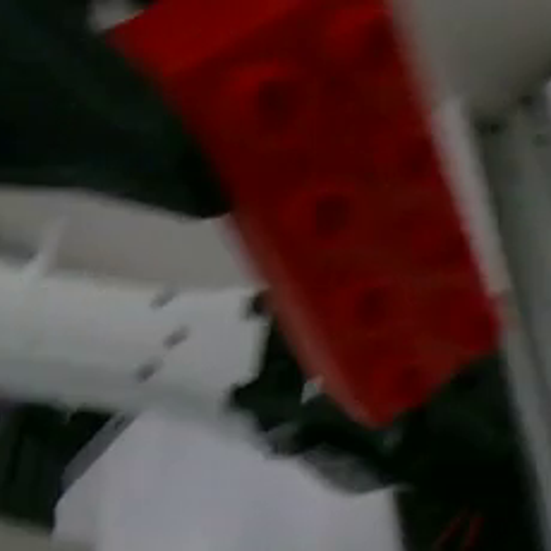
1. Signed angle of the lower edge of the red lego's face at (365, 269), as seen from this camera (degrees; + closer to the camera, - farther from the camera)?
-33
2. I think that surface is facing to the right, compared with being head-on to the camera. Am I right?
Yes.
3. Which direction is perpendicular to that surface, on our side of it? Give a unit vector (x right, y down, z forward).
(0.15, 0.54, -0.83)
